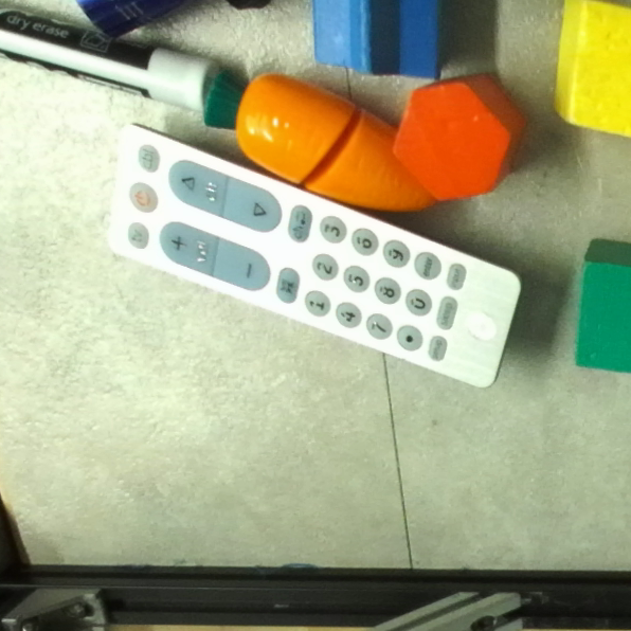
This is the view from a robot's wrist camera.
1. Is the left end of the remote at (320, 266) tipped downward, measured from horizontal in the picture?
No.
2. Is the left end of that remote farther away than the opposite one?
Yes.
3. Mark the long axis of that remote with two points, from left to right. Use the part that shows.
(107, 178) and (507, 342)
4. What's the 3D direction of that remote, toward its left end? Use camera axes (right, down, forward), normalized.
(-0.91, -0.35, 0.23)
